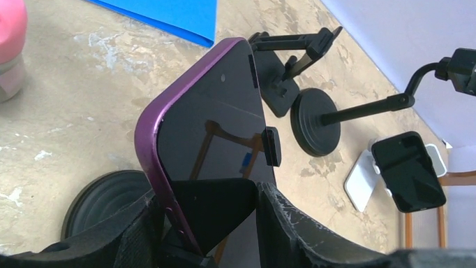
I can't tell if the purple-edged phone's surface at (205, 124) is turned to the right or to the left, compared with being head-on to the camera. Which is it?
Right
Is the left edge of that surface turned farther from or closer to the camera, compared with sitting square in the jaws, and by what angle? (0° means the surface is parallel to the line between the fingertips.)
Closer by 60°
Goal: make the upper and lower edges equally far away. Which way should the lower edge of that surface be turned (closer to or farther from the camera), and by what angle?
Turn it closer to the camera by 2°
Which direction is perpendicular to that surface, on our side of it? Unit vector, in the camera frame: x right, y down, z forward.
(0.87, 0.04, -0.48)
